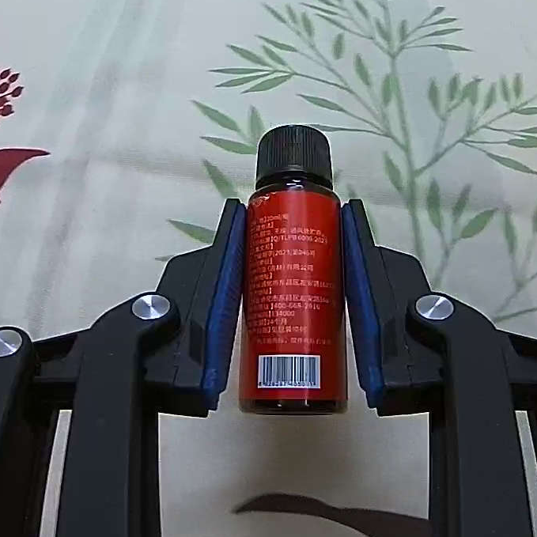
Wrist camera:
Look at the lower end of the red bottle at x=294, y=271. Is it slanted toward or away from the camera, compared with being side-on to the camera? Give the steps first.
Ends: lower x=291, y=414; upper x=297, y=125
Axis, upper to lower (right, down, forward): [-0.04, 0.95, -0.31]
Result: Toward the camera.
